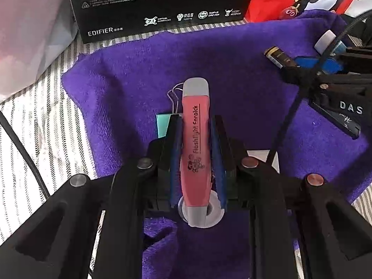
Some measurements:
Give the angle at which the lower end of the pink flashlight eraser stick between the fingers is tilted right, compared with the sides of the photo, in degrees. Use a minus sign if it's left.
0

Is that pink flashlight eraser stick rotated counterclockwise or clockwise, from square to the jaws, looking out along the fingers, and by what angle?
0°

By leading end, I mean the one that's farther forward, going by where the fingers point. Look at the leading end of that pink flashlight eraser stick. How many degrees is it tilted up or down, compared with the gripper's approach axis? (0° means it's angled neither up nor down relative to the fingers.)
47° up

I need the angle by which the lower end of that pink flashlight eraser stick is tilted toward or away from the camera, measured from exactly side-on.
5° toward

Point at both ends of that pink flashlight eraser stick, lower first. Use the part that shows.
(195, 226) and (195, 77)

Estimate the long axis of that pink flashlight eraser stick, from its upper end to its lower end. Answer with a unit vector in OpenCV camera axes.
x=-0.01, y=0.99, z=-0.14

